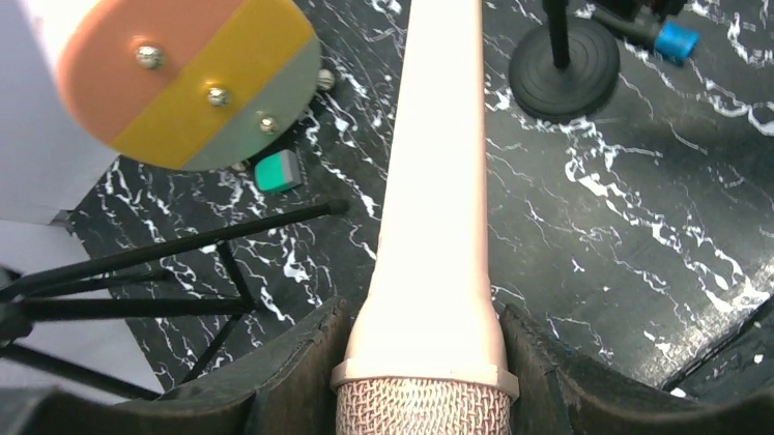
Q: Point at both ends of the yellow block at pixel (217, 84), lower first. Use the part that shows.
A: (136, 165) and (296, 6)
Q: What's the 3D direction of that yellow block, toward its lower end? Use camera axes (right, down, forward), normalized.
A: [-0.75, 0.63, 0.19]
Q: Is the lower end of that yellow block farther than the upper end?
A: Yes.
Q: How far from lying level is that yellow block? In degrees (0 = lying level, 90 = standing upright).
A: 1 degree.
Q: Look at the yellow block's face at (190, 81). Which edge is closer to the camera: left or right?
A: The left edge.
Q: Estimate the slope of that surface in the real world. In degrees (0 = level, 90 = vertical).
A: 88 degrees.
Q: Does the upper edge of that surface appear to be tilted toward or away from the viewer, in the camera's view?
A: Toward.
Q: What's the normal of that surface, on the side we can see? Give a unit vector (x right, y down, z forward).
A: [0.52, 0.75, -0.41]
